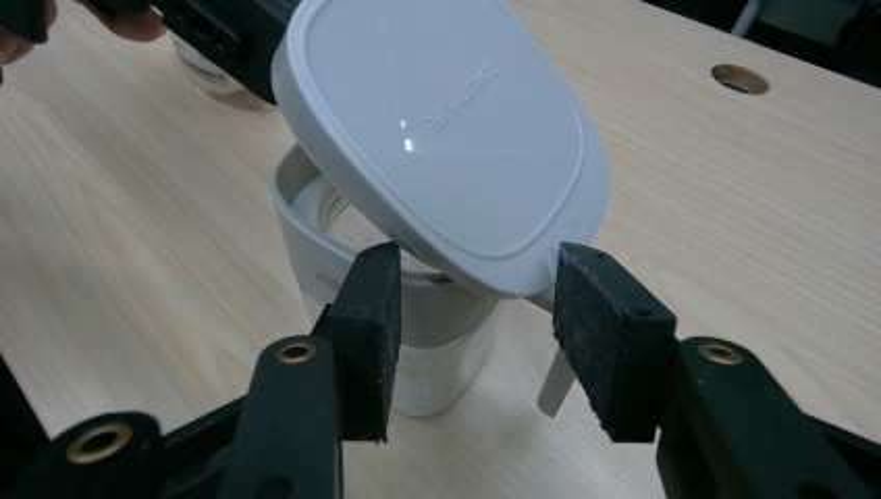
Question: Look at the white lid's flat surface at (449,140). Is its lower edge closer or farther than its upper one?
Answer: closer

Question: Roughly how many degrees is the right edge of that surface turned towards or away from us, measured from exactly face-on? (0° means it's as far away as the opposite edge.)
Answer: 32 degrees away from us

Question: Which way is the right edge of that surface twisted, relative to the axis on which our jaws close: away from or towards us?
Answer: away from us

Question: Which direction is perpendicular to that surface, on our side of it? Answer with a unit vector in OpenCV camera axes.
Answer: (0.47, -0.17, -0.86)

